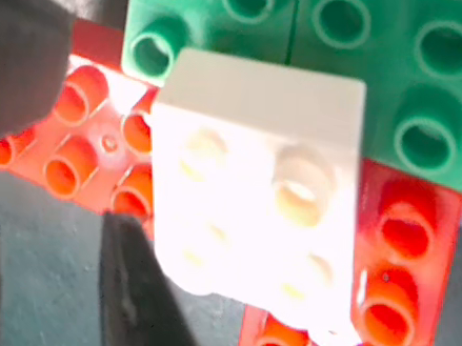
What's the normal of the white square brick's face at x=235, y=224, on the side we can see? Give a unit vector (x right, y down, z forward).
(-0.15, 0.56, -0.82)

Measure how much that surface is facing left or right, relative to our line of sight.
11° left

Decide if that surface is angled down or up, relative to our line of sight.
down

